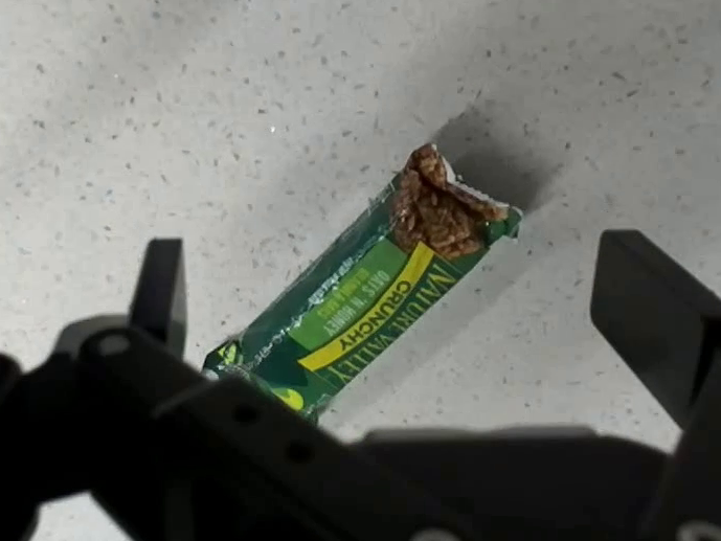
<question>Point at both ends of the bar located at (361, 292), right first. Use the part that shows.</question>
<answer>(486, 174) and (236, 409)</answer>
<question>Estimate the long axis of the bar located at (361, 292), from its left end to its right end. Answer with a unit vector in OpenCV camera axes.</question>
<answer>x=0.70, y=-0.67, z=-0.25</answer>
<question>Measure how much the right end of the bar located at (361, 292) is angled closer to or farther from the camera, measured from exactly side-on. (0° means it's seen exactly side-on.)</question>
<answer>closer by 16°</answer>
